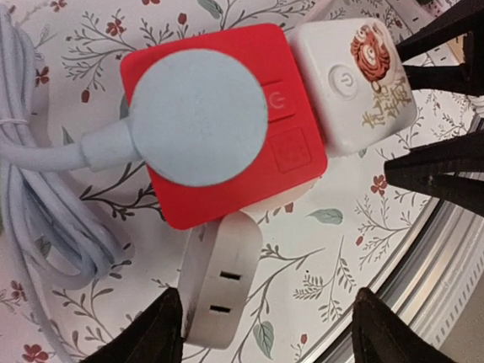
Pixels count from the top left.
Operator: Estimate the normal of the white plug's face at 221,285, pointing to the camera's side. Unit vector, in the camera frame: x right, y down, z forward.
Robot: [0.24, 0.05, -0.97]
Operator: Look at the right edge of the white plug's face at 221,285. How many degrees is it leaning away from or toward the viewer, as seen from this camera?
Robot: away from the viewer by 11°
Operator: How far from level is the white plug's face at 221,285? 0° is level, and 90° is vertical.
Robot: 6°
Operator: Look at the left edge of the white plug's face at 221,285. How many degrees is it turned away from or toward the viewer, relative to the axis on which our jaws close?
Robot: toward the viewer by 19°
